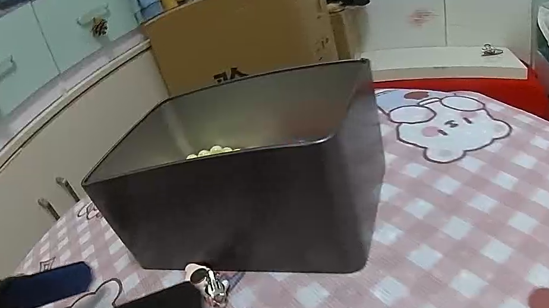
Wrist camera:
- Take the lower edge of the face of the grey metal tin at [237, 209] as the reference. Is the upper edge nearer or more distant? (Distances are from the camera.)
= Nearer
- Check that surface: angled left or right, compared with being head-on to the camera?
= Left
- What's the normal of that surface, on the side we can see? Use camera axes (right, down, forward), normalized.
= [-0.31, 0.54, -0.78]
